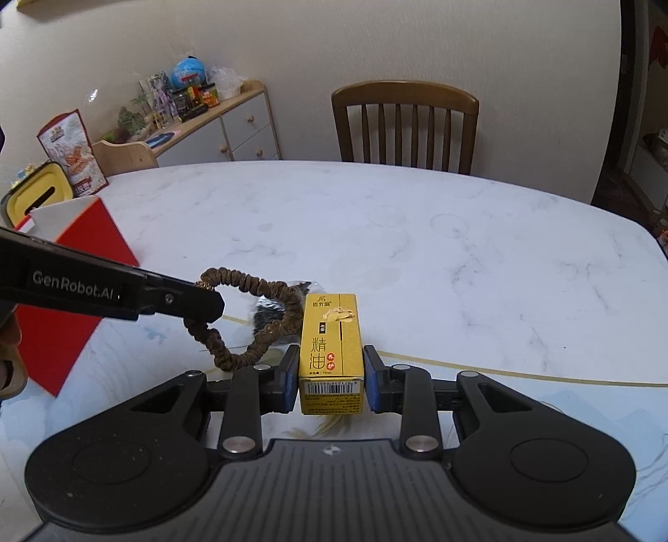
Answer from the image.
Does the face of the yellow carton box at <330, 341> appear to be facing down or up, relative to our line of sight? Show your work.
Normal (right, down, forward): x=-0.04, y=-0.86, z=-0.50
Result: Up.

